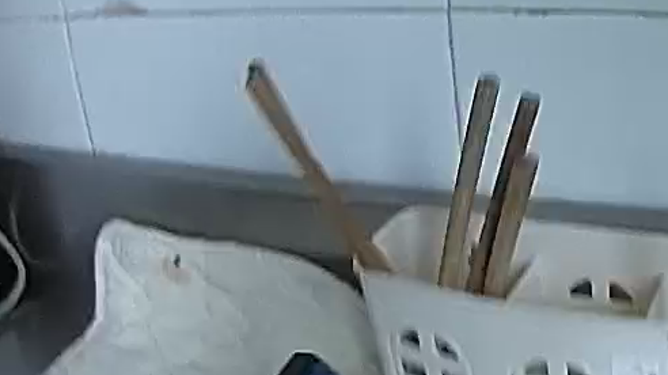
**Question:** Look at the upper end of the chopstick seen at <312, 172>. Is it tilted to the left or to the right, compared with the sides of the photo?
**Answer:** left

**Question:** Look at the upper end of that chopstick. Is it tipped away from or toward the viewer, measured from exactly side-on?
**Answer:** toward

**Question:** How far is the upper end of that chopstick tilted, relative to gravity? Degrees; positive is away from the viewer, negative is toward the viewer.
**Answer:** -5

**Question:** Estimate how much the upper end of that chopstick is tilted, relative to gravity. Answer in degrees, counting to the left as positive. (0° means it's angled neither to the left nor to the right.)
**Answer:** 20

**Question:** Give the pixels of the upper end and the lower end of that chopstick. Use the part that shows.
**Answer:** <247, 64> and <382, 277>

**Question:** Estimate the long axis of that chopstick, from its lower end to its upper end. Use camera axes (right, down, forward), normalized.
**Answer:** [-0.49, -0.75, -0.45]

